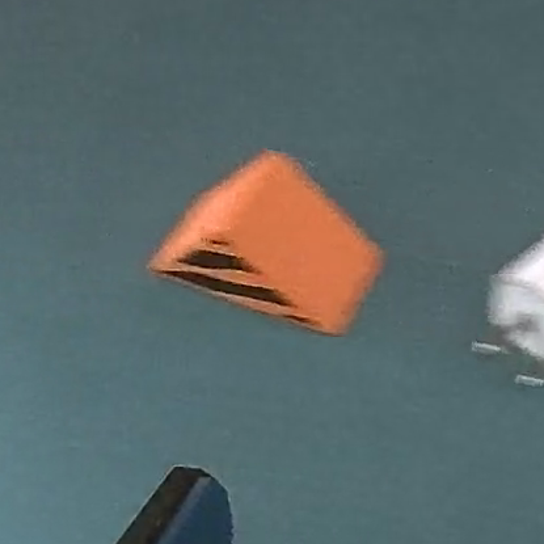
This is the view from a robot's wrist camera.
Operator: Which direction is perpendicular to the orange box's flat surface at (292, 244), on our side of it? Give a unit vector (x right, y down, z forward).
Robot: x=0.55, y=-0.29, z=-0.78
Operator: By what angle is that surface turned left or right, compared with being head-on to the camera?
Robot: 37 deg right
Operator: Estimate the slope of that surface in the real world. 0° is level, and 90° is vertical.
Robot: 46 deg
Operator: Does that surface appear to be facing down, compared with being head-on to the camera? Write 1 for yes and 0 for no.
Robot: 0
